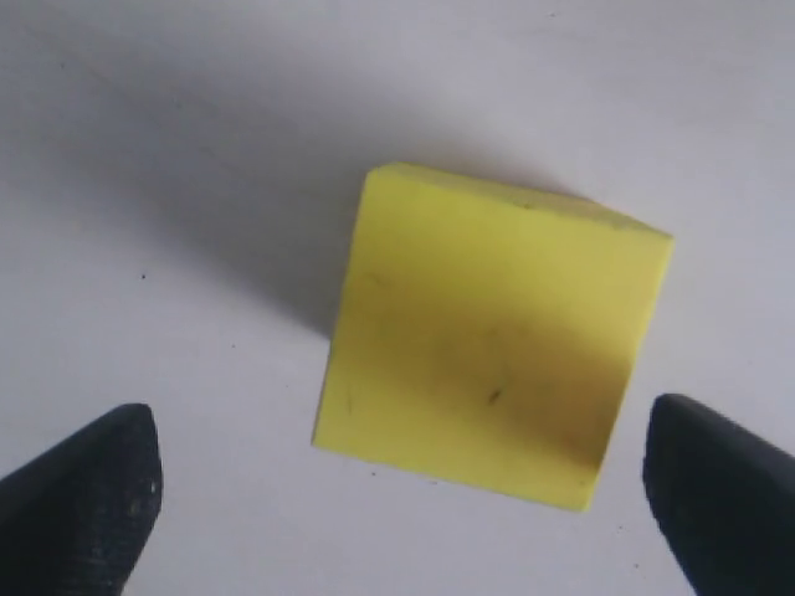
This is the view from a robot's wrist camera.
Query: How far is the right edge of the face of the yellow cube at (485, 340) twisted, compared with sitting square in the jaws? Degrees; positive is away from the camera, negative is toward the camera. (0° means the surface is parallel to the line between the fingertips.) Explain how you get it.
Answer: Normal (right, down, forward): [-0.11, 0.21, -0.97]
Line between the fingertips: [1.00, 0.02, 0.02]
Result: -7
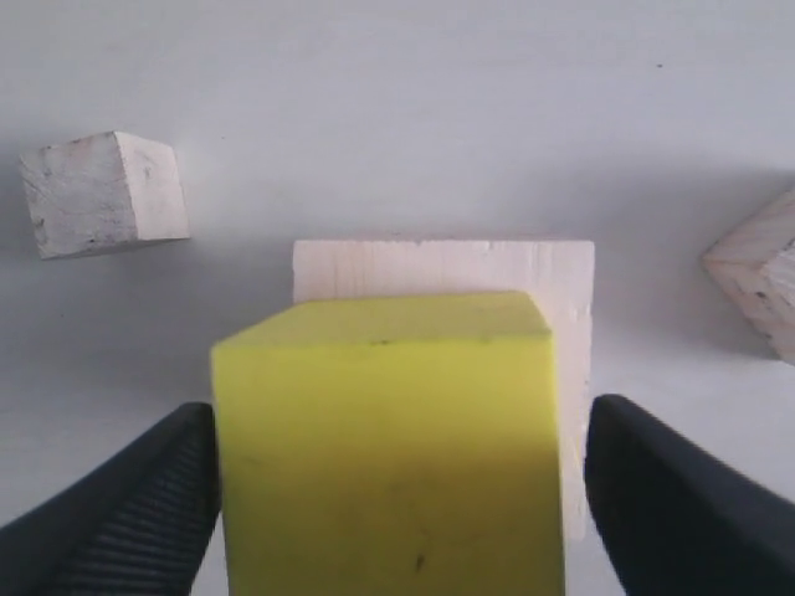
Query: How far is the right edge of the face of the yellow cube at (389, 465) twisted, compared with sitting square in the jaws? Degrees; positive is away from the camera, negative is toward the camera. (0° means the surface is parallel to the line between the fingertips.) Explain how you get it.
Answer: Normal (right, down, forward): [-0.05, 0.10, -0.99]
Line between the fingertips: [1.00, 0.02, 0.02]
Result: -4
